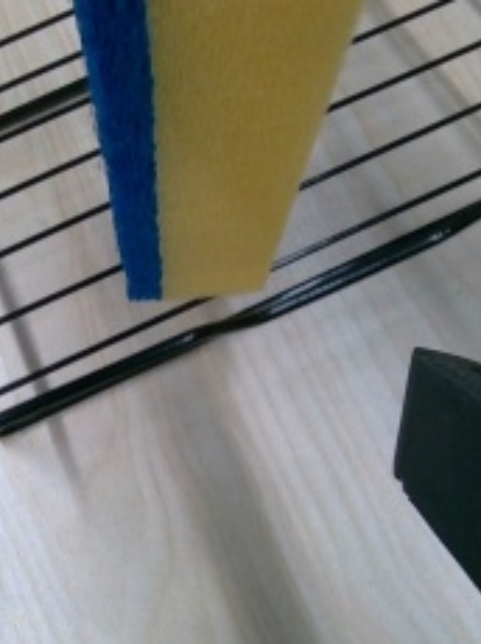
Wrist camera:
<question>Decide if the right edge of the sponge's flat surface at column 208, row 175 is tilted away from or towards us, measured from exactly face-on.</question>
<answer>Away.</answer>
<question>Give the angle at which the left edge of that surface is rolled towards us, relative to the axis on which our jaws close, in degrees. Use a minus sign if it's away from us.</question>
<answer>4</answer>
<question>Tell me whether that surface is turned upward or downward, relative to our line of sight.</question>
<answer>Down.</answer>
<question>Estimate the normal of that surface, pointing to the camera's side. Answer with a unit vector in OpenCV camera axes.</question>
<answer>(0.14, 0.92, -0.38)</answer>
